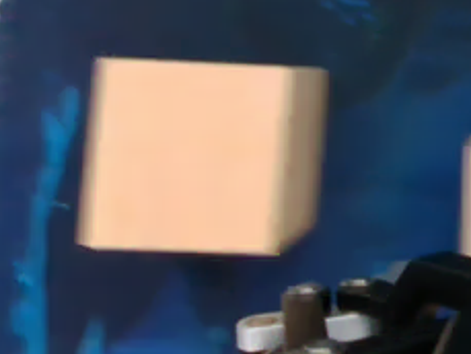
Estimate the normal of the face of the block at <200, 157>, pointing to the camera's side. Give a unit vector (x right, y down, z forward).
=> (-0.27, 0.14, -0.95)
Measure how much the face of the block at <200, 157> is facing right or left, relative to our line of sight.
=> 18 deg left.
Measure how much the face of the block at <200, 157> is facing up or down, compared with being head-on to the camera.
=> 7 deg down.
